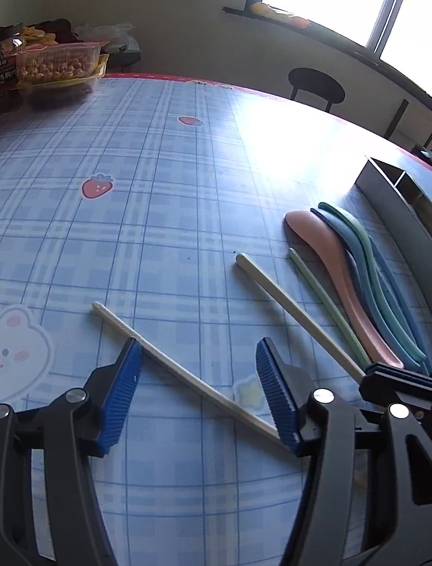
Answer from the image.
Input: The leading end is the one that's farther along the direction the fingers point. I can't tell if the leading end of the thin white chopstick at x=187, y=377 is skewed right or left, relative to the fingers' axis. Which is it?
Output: Left.
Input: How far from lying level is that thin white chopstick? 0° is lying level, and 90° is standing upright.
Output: 1 deg.
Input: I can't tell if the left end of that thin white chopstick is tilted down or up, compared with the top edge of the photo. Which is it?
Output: Up.
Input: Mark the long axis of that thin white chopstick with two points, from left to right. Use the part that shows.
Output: x=93, y=302 and x=286, y=441
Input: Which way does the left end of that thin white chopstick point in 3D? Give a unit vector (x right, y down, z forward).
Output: x=-0.82, y=-0.57, z=0.12
